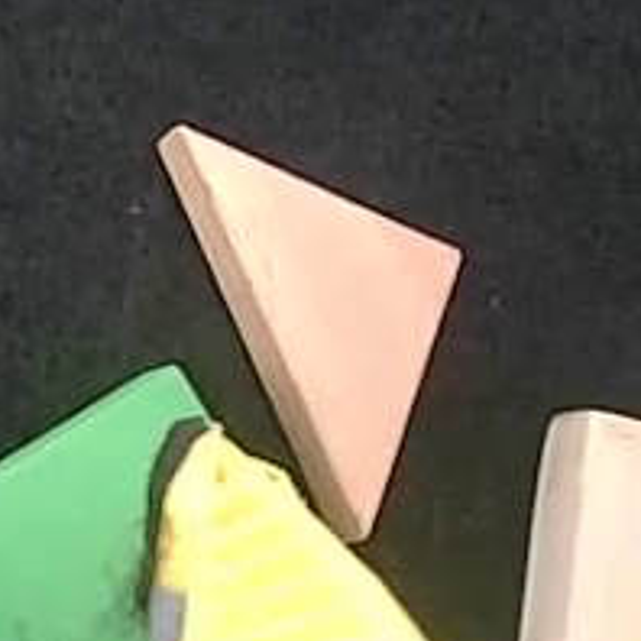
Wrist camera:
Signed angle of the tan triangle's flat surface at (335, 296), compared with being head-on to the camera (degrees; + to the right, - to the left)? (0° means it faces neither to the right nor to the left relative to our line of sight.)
26
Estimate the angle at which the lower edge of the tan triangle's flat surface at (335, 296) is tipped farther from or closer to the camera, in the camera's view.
closer by 12°
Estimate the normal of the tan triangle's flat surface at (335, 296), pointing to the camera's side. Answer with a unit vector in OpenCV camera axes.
[0.42, -0.17, -0.89]
